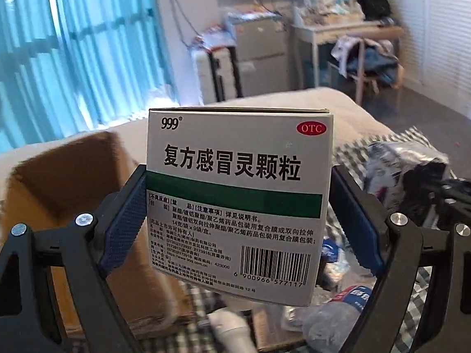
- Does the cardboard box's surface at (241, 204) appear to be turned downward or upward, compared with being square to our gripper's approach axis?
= upward
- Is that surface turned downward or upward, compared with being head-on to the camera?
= downward
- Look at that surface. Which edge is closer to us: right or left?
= the right edge
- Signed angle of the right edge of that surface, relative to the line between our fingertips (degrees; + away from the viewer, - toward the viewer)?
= -20
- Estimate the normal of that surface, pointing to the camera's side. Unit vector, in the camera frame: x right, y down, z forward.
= (-0.35, 0.10, -0.93)
